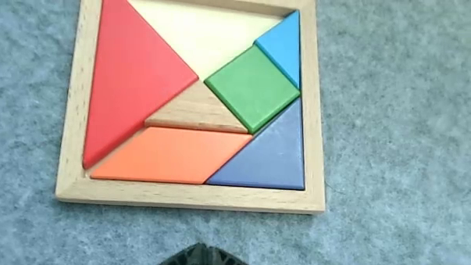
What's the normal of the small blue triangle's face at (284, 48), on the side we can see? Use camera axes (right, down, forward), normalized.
(0.22, -0.40, -0.89)
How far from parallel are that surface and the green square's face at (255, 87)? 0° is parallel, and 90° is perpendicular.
2°
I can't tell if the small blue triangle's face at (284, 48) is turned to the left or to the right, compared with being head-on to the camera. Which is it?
To the right
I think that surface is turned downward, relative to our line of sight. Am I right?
No
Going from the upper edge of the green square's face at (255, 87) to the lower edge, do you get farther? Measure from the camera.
No
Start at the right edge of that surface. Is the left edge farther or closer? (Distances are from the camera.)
Closer
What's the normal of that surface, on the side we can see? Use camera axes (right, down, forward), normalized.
(0.19, -0.39, -0.90)
